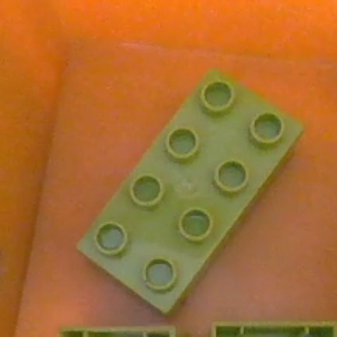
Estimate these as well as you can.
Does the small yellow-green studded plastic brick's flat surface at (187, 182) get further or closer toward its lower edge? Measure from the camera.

closer

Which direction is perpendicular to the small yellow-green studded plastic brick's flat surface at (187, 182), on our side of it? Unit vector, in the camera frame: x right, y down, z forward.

(-0.02, -0.32, -0.95)

